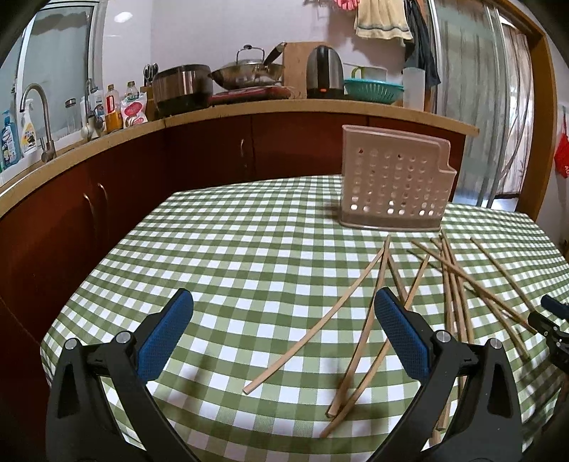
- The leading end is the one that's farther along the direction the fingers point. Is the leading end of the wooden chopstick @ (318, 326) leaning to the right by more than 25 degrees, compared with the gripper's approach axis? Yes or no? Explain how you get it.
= Ends: upper (384, 249); lower (244, 392)
Axis, lower to upper (right, down, forward): x=0.69, y=-0.41, z=0.59
Fingers: x=-0.01, y=-0.27, z=0.96
Result: Yes
